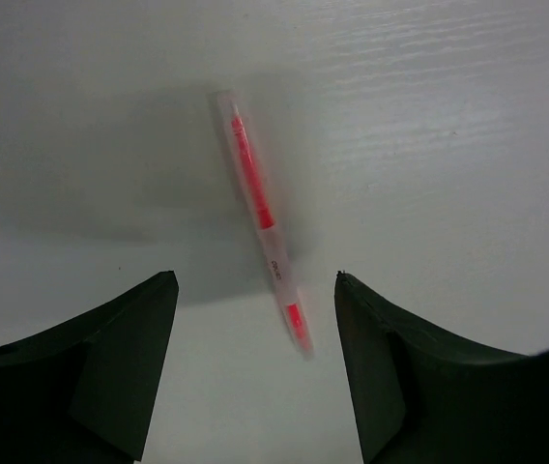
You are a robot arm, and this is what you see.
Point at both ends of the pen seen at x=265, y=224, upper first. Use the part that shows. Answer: x=223, y=91 and x=306, y=354
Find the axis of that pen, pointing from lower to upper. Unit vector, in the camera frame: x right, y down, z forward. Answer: [-0.23, -0.76, -0.61]
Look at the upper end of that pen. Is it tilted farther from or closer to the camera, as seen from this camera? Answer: closer to the camera
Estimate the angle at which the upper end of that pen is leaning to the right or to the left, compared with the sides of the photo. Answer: 17° to the left
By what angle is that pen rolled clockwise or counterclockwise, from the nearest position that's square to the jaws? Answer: 13° counterclockwise
